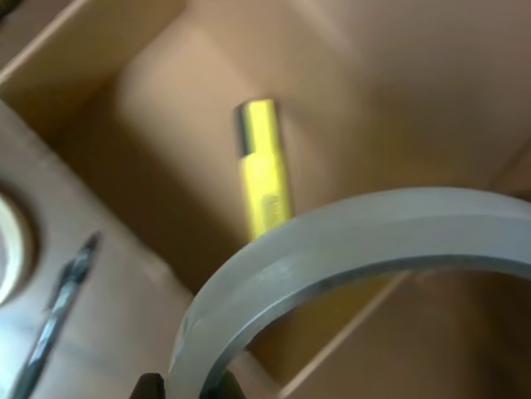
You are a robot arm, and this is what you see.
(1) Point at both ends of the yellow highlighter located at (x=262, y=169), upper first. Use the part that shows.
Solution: (x=254, y=100) and (x=271, y=236)
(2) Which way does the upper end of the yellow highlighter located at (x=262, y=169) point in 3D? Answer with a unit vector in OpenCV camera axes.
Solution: x=-0.13, y=-0.99, z=0.09
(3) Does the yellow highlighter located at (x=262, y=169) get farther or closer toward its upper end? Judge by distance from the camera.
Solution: Farther.
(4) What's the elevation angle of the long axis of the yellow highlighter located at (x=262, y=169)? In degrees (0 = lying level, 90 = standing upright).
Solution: 3°.
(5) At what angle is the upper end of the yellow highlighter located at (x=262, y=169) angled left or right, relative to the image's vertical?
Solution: 7° left.
